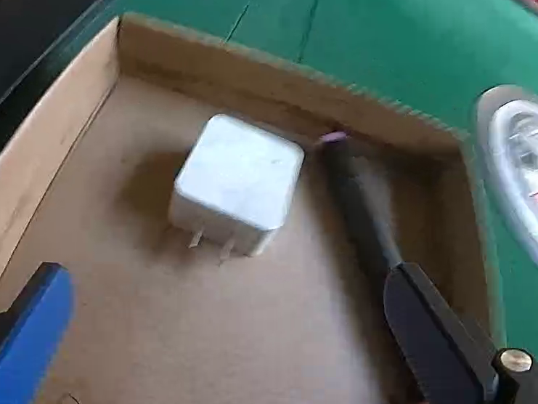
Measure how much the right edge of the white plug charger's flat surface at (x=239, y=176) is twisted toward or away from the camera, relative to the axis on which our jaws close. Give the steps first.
Normal (right, down, forward): (0.30, -0.50, -0.81)
Line between the fingertips: (1.00, 0.00, 0.10)
Result: away by 12 deg
